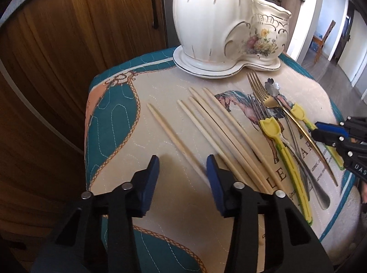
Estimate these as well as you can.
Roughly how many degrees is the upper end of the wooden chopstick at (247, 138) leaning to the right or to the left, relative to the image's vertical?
To the left by 38 degrees.
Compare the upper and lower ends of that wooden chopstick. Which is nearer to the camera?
The lower end.
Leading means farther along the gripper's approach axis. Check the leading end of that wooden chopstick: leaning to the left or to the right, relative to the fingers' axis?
To the left.
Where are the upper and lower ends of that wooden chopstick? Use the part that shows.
(203, 87) and (285, 193)
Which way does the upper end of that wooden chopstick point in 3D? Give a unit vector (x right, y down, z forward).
x=-0.49, y=-0.78, z=0.40
